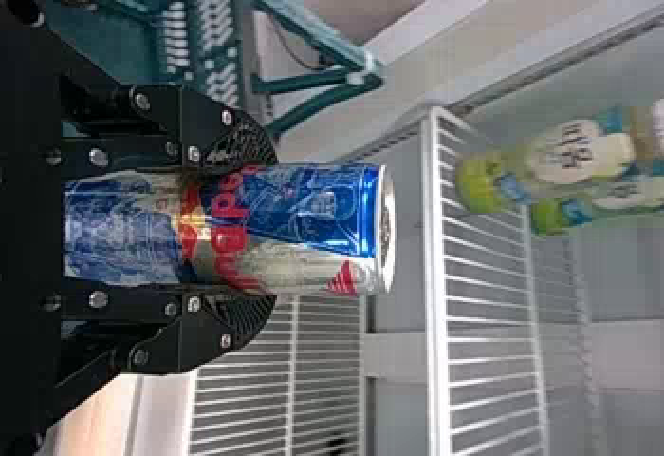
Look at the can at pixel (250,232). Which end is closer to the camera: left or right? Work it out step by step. Ends: right (394,229); left (64,236)
Axis, left to right (right, down, forward): [0.98, -0.02, -0.20]
Result: The right end.
